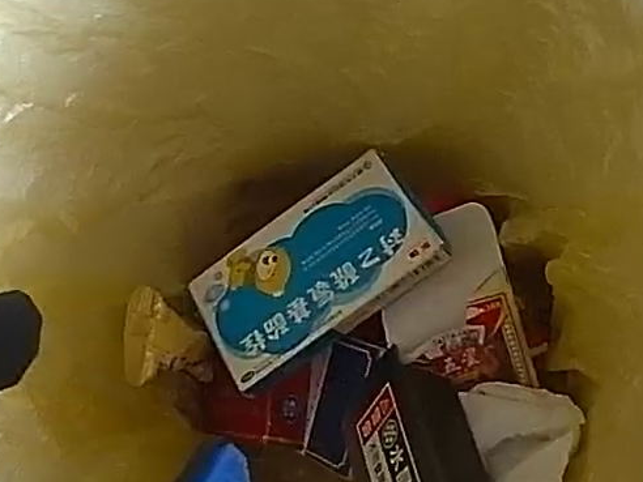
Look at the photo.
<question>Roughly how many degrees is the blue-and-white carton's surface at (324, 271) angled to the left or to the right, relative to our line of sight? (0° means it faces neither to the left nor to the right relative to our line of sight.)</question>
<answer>left by 22 degrees</answer>
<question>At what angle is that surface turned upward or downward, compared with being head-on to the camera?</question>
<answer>up by 16 degrees</answer>
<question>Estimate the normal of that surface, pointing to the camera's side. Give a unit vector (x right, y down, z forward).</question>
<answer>x=-0.37, y=-0.29, z=-0.88</answer>
